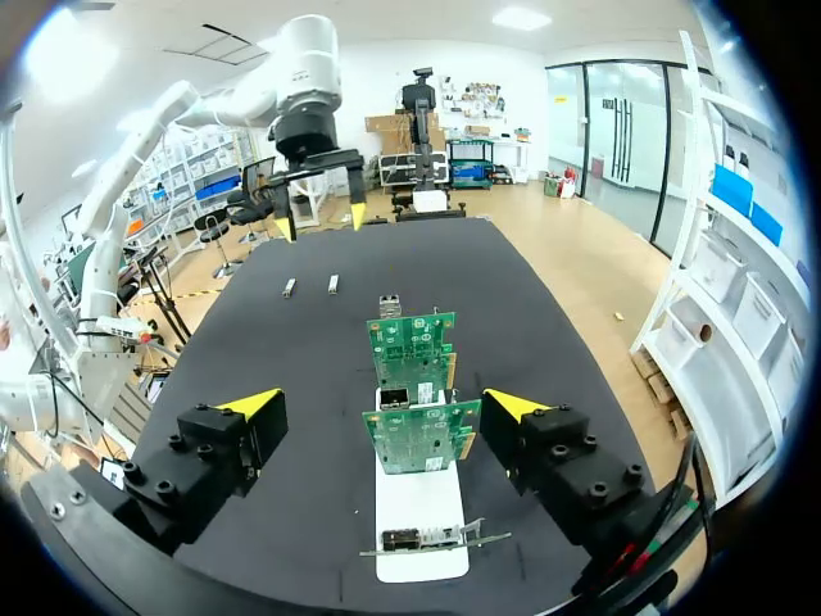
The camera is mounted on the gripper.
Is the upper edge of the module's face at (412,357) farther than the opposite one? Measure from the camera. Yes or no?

no

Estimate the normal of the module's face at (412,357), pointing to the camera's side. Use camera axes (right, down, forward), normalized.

x=0.11, y=0.62, z=-0.78

